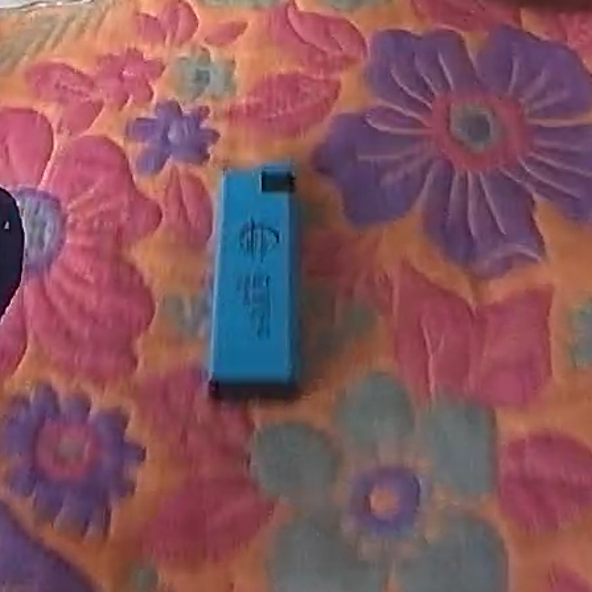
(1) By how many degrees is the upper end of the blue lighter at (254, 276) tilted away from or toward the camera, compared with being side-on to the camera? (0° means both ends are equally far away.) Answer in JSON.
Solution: {"direction": "away", "degrees": 34}
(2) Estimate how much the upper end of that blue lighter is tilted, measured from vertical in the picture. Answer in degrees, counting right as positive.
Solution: -1
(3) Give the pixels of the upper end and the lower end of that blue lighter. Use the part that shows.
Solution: (254, 160) and (256, 391)
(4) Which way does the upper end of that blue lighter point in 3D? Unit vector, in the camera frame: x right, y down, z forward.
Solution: (-0.04, -0.85, 0.53)
